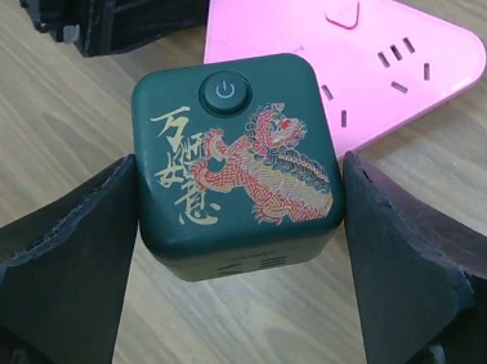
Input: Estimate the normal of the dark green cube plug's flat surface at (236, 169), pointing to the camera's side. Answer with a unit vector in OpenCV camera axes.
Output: x=0.01, y=-0.26, z=-0.96
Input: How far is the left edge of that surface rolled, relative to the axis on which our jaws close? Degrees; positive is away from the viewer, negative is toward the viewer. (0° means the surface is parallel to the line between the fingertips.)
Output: -3
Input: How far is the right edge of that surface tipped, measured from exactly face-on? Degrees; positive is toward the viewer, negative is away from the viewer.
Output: 0
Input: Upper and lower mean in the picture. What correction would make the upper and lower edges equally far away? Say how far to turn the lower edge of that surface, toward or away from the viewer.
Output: turn it 17° away from the viewer
